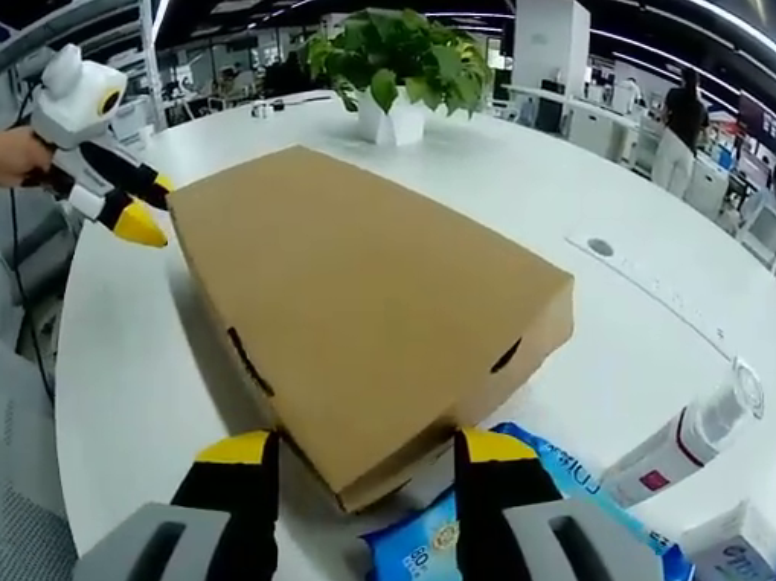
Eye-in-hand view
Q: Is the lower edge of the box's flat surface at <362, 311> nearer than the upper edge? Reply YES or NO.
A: YES
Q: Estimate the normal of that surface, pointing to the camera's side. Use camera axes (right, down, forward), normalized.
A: (-0.01, -0.72, -0.69)
